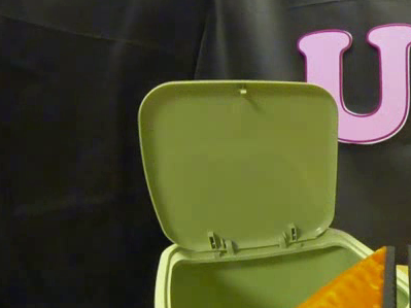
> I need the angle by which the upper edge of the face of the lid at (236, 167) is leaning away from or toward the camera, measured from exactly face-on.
17 deg toward.
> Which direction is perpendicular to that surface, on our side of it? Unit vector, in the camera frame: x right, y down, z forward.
[0.07, 0.26, -0.96]
